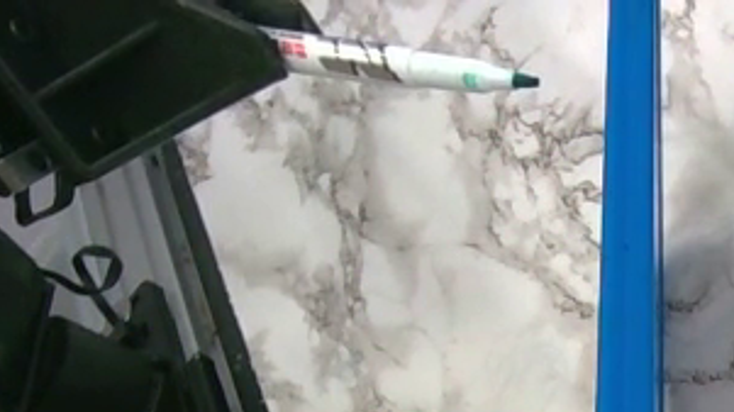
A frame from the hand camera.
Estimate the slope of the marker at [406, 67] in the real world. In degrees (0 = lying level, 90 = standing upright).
22 degrees
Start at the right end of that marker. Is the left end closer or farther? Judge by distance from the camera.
farther
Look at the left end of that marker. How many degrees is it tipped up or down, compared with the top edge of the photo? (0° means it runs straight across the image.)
up by 8 degrees
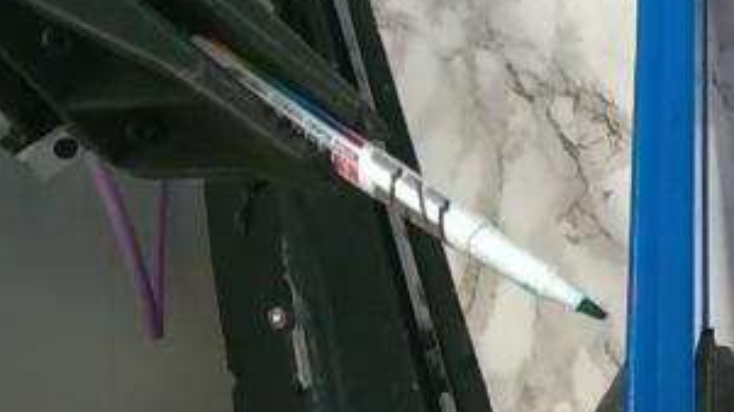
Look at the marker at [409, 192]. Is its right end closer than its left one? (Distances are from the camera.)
yes
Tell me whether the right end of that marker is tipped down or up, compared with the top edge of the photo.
down
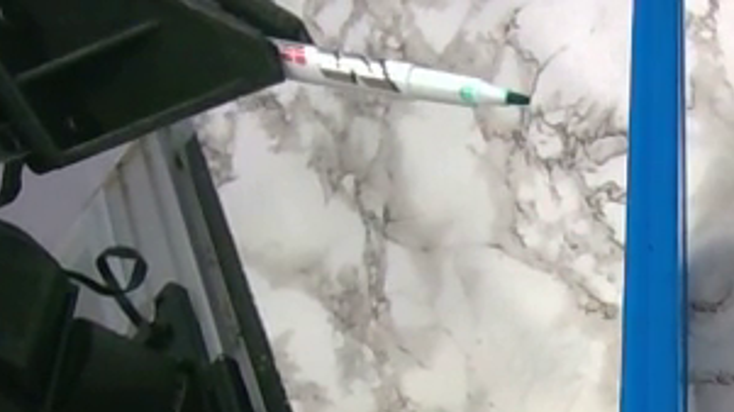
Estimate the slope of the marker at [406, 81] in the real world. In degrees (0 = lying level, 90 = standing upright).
30 degrees
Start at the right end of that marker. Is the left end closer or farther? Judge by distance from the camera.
farther
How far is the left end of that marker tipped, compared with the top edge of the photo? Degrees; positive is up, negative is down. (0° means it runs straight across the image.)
9
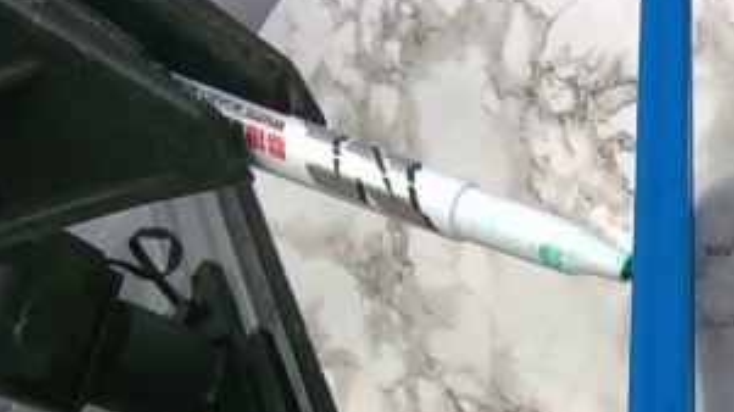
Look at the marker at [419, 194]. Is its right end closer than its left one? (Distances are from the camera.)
yes
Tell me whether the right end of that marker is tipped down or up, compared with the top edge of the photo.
down
